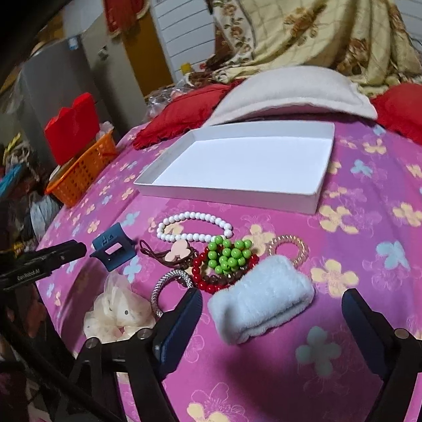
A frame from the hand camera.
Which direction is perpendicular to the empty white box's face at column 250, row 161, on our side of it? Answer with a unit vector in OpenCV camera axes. (-0.38, -0.68, -0.63)
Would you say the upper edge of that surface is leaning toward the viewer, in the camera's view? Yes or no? No
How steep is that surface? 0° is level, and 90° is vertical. 0°
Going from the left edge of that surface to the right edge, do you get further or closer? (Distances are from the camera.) Closer
